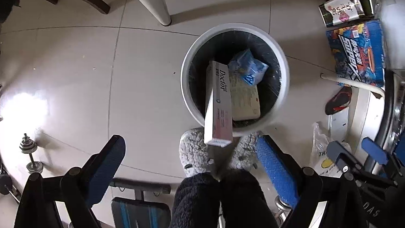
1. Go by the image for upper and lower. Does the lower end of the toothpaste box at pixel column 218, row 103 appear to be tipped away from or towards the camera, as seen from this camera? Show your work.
Ends: lower column 217, row 147; upper column 217, row 60
Axis, upper to lower (right, down, forward): (-0.05, 0.88, -0.48)
Result: Towards the camera
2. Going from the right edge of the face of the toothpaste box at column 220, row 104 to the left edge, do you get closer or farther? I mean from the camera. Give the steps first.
Normal (right, down, forward): (0.37, -0.43, -0.82)
Result: Closer
